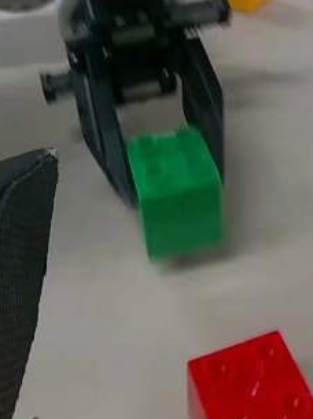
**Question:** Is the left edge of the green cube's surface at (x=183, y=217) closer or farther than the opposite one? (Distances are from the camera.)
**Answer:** Closer.

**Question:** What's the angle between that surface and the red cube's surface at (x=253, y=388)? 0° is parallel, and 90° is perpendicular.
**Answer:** 84°.

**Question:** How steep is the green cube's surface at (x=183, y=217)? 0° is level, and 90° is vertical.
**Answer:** 83°.

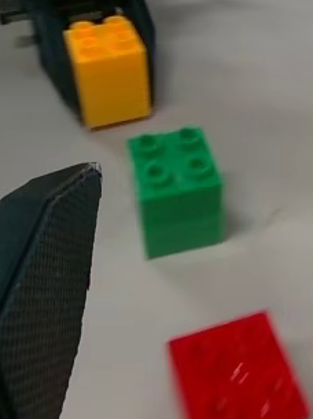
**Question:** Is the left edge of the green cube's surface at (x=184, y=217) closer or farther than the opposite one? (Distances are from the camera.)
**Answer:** Closer.

